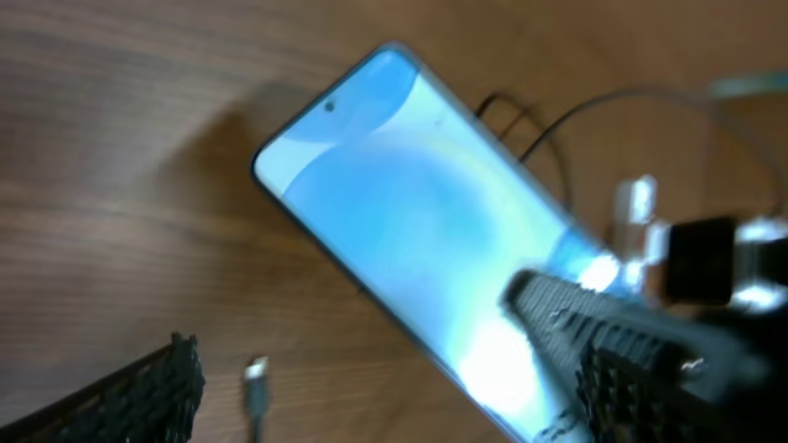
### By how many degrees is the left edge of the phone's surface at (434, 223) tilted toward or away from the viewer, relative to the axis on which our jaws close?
12° toward the viewer

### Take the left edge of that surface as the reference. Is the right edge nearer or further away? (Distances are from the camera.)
further away

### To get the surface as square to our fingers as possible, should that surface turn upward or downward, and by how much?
turn it 33° downward

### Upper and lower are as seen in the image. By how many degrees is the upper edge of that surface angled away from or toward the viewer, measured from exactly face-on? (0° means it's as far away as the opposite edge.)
7° away from the viewer

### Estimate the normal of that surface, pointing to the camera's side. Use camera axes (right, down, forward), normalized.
x=0.20, y=-0.11, z=-0.97

